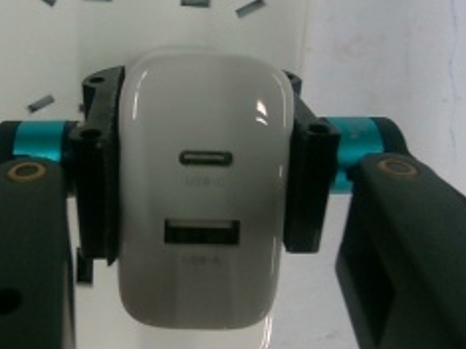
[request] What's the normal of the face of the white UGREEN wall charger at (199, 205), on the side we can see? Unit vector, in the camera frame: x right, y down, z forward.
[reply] (0.15, 0.28, -0.95)
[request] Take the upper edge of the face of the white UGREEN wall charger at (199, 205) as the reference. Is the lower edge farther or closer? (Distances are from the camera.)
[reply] Farther
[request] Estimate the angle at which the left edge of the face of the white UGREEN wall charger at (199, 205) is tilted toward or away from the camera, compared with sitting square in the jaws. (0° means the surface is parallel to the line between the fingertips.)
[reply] Away by 2 degrees
